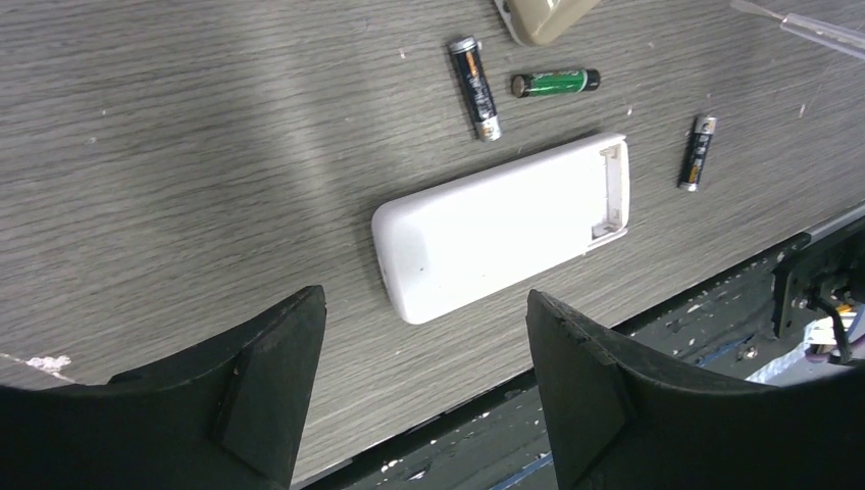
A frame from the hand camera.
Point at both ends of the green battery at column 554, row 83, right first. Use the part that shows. column 600, row 79 and column 511, row 86
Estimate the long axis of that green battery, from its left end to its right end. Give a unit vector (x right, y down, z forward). (0.91, -0.20, 0.35)
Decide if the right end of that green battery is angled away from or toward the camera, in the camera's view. away
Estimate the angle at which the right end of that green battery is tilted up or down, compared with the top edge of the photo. up by 4 degrees
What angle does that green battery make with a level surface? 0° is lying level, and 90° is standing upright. 2 degrees
